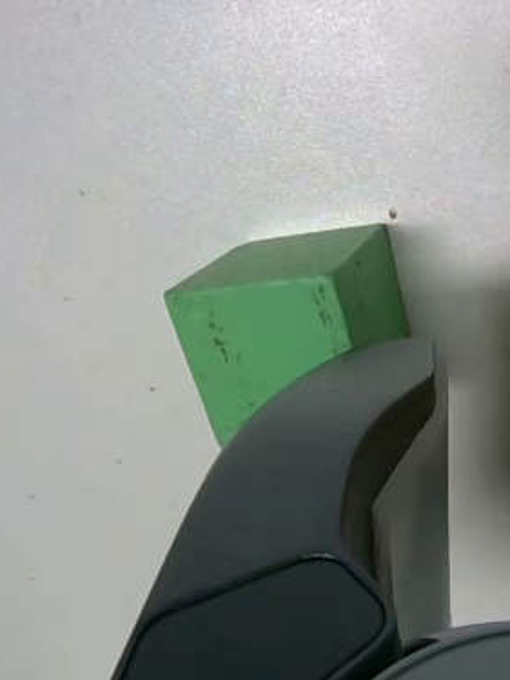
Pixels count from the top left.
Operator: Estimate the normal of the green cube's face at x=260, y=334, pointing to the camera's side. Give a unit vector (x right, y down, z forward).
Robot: (-0.43, 0.41, -0.80)
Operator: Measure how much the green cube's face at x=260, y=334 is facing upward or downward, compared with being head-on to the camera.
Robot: 27° down.
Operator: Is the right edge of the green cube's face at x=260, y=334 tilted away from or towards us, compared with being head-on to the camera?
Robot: Towards.
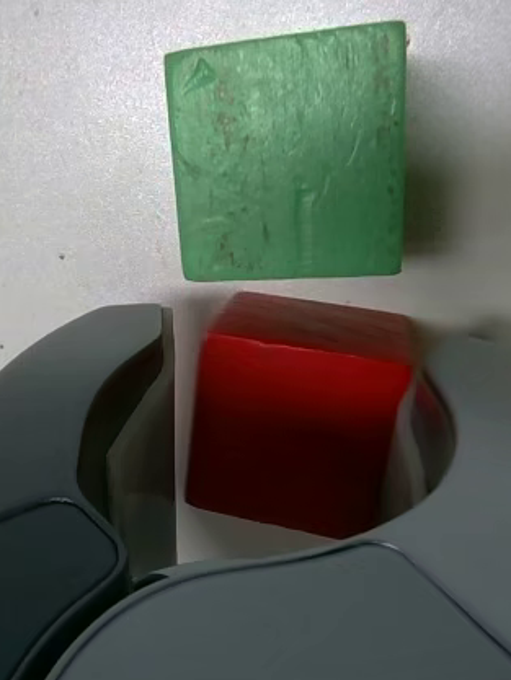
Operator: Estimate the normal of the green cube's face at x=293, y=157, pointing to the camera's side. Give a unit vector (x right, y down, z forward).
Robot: (-0.16, 0.30, -0.94)
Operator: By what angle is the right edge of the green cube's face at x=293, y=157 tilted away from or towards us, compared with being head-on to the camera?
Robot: 6° towards.
